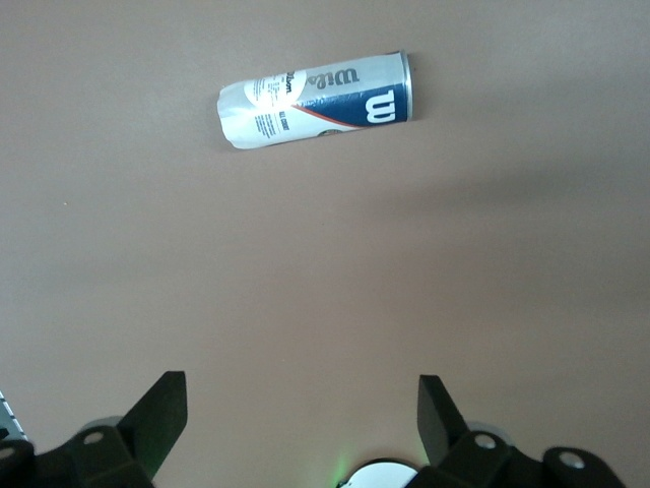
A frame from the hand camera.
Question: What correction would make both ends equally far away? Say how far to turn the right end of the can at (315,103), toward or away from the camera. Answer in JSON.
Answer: {"turn": "away", "degrees": 7}

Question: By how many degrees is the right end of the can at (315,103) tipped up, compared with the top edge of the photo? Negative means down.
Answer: 12

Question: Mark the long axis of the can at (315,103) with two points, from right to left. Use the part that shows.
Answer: (411,83) and (221,124)

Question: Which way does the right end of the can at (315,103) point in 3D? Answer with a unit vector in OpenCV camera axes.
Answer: x=0.98, y=-0.16, z=-0.15

